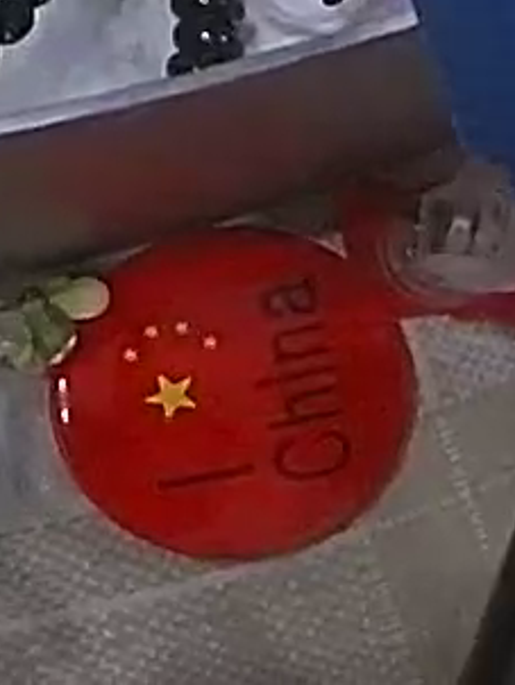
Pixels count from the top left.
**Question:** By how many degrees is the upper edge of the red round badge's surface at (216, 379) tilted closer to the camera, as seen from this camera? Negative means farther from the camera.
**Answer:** -8

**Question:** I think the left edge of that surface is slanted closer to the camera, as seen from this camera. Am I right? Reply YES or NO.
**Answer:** YES

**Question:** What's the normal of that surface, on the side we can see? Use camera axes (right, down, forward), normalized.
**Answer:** [0.28, -0.16, -0.95]

